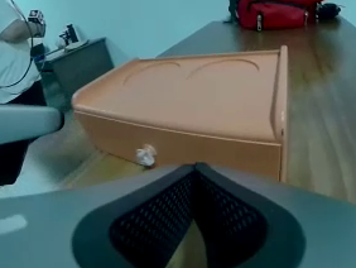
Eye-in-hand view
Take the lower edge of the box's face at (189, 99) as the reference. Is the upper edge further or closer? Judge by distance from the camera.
further
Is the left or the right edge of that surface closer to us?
the right edge
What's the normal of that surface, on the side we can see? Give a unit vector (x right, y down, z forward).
[-0.27, -0.71, -0.65]
